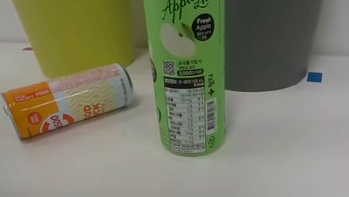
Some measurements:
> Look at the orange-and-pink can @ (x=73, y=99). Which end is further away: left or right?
The right end.
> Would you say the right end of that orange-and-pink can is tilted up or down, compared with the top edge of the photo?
Up.
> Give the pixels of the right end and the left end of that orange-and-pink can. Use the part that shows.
(x=130, y=79) and (x=9, y=122)
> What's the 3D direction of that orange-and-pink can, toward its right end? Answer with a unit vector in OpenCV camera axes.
x=0.83, y=-0.34, z=0.45
